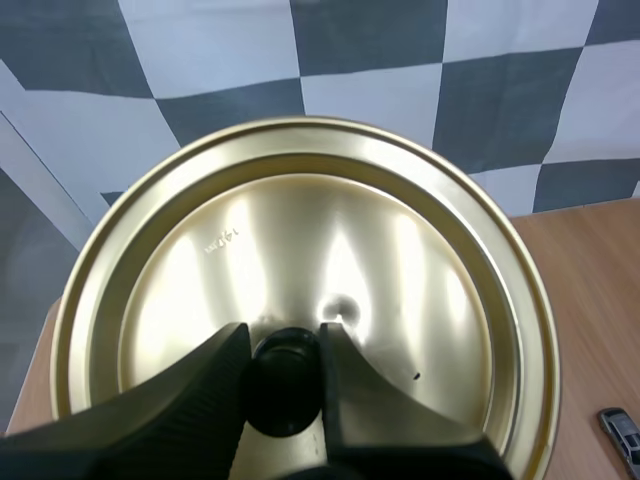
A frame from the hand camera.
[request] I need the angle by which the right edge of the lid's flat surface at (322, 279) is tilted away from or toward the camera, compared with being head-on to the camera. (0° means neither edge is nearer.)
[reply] toward by 3 degrees
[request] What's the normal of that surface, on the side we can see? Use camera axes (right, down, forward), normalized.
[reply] [-0.06, -0.11, -0.99]
